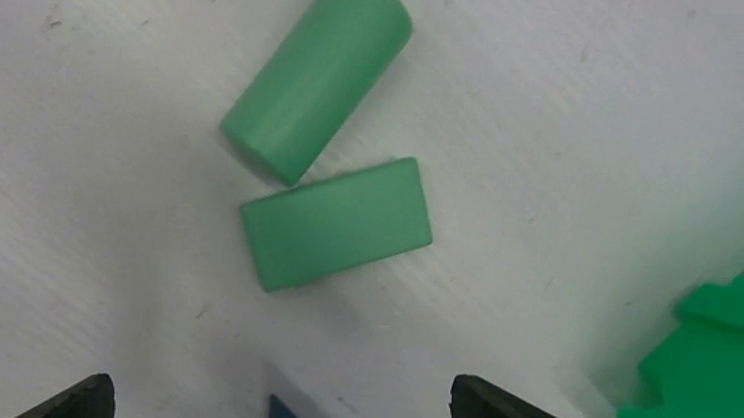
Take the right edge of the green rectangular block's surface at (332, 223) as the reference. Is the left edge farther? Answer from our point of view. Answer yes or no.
No.
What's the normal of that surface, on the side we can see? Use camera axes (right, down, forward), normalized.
[0.25, 0.09, -0.96]
